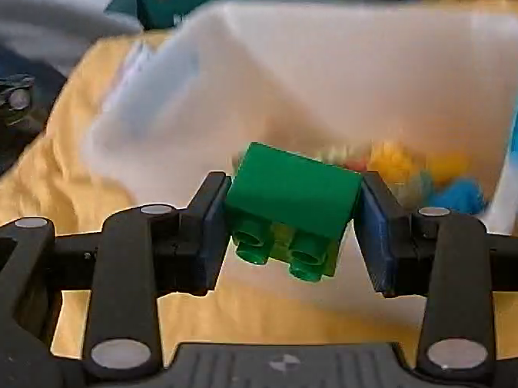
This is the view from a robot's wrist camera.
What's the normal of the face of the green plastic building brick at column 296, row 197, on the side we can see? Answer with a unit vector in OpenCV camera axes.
[-0.01, -0.38, -0.93]

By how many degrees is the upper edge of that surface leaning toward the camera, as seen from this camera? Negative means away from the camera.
-22

